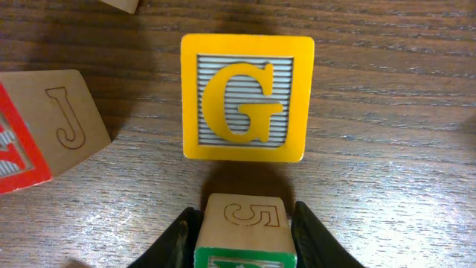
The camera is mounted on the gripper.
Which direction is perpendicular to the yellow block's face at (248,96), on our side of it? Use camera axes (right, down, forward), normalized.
[-0.03, 0.29, -0.96]
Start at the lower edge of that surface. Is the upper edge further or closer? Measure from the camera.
Closer.
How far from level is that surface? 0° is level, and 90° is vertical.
2 deg.
